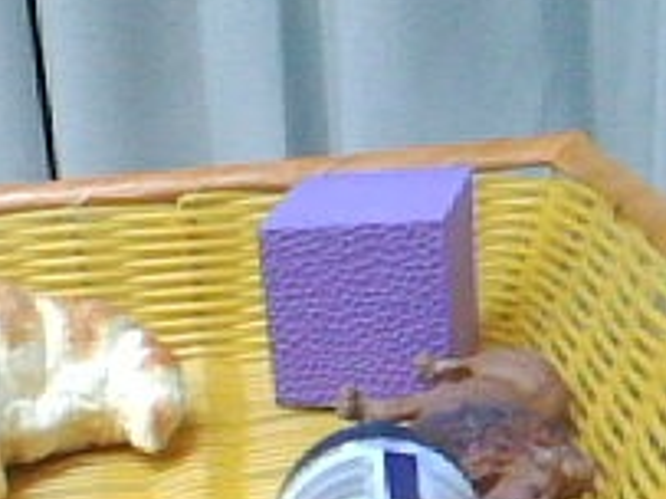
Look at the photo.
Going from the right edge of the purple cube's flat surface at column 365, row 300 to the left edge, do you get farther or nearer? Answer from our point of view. farther
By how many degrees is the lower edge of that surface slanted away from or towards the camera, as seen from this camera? away by 18 degrees
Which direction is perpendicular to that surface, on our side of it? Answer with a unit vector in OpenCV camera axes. [-0.24, 0.28, -0.93]
